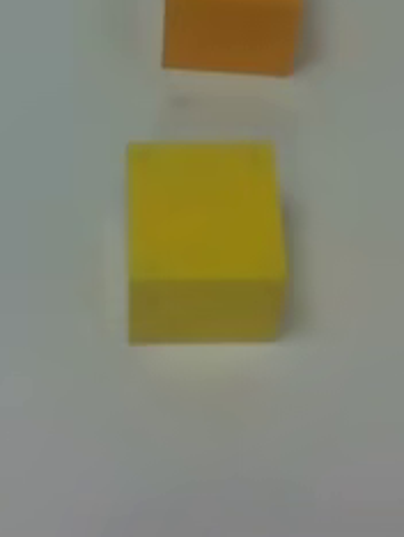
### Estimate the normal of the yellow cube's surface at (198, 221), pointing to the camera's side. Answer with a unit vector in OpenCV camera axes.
x=0.05, y=-0.47, z=-0.88

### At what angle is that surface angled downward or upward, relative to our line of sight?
upward by 30°

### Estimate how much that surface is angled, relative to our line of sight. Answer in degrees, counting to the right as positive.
3

